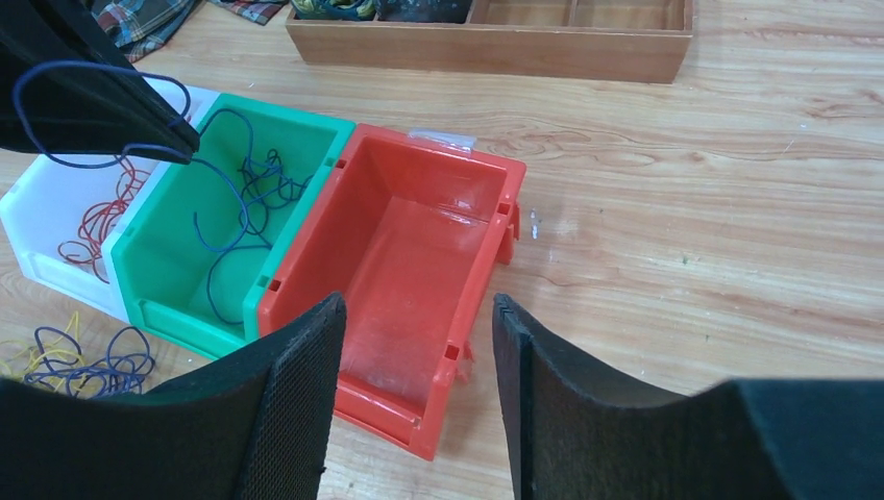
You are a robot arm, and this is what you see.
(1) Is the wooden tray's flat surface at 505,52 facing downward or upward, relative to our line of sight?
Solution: downward
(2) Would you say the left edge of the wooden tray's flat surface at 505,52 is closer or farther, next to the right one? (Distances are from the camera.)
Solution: farther
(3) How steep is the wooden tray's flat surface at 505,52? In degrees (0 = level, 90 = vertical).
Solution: 90°
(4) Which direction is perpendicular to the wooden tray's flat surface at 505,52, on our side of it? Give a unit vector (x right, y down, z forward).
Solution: (-0.22, 0.90, -0.37)
